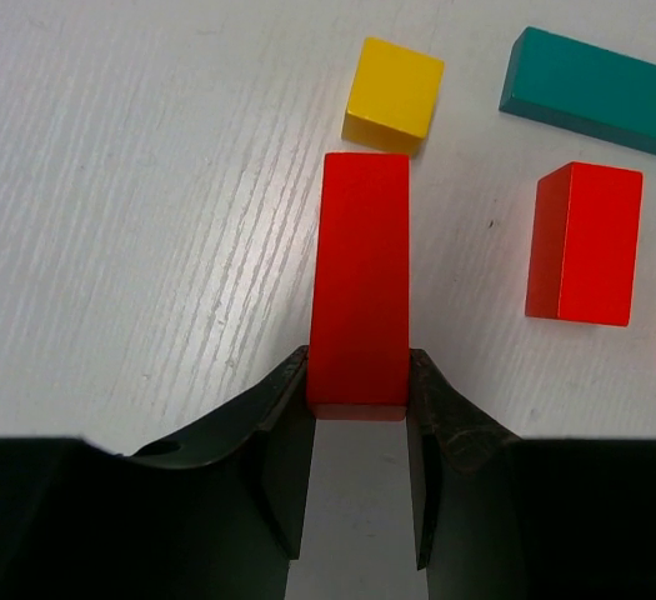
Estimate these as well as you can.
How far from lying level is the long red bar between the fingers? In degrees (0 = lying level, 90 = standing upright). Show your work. Ends: upper (364, 153); lower (358, 419)
Axis, lower to upper (right, down, forward): x=0.03, y=-0.98, z=0.19
Up: x=0.01, y=0.01, z=-1.00
Result: 11°.
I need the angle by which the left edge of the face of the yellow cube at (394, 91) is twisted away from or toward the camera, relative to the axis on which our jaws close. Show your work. Normal (right, down, forward): x=0.01, y=0.03, z=-1.00
Line between the fingertips: x=0.99, y=0.00, z=-0.11
Result: Toward by 7°.
